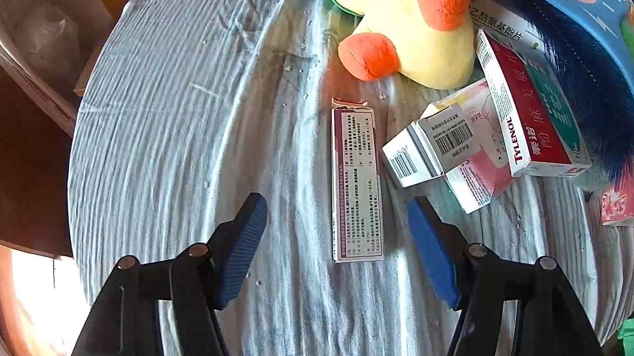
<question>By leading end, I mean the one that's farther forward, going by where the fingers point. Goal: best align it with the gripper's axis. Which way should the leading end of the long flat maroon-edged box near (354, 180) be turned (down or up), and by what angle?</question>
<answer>Turn it down by 49 degrees.</answer>
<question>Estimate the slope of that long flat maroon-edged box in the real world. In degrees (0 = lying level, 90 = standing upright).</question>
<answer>0 degrees.</answer>
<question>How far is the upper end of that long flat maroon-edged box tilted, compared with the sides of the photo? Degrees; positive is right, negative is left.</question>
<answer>-2</answer>
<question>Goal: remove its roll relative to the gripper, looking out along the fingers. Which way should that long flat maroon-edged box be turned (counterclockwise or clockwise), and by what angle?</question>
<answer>Turn it clockwise by 1 degree.</answer>
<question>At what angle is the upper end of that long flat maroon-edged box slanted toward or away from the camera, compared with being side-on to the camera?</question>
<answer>Away from the camera by 16 degrees.</answer>
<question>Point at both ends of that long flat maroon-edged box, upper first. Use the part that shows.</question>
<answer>(351, 98) and (357, 262)</answer>
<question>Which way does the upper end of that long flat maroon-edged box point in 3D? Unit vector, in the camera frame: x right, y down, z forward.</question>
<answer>x=0.01, y=-0.97, z=0.26</answer>
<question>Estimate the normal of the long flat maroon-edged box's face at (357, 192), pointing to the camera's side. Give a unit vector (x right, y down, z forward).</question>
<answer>x=-0.02, y=-0.26, z=-0.97</answer>
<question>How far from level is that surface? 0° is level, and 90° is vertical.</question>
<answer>2 degrees.</answer>
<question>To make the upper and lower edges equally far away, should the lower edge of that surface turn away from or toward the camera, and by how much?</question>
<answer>Turn it away from the camera by 12 degrees.</answer>
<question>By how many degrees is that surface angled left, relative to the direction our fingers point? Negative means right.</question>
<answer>-3</answer>
